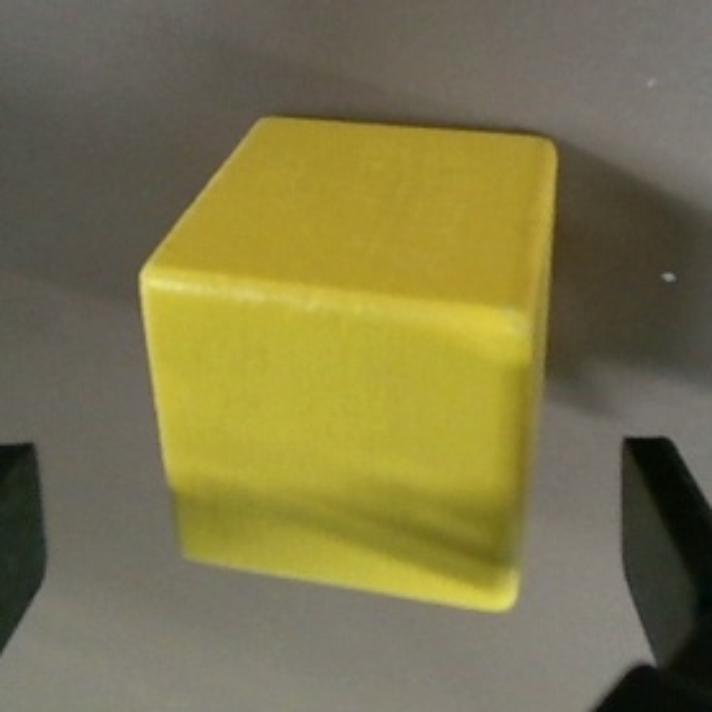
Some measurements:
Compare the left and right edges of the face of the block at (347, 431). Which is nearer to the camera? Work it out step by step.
Normal (right, down, forward): x=-0.25, y=0.56, z=-0.79
Result: Right
